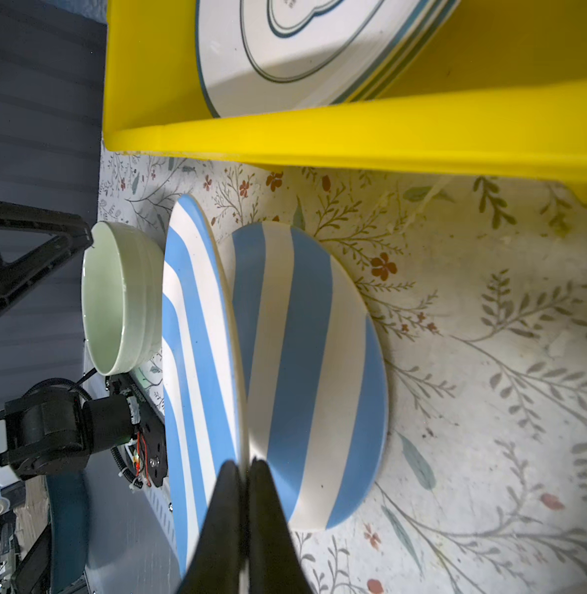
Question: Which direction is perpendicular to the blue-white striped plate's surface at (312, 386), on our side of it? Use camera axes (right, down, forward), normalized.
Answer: x=-0.69, y=0.04, z=-0.72

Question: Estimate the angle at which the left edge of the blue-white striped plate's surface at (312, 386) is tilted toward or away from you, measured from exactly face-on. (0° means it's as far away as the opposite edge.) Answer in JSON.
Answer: {"direction": "away", "degrees": 42}

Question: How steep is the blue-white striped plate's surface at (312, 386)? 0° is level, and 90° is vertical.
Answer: 0 degrees

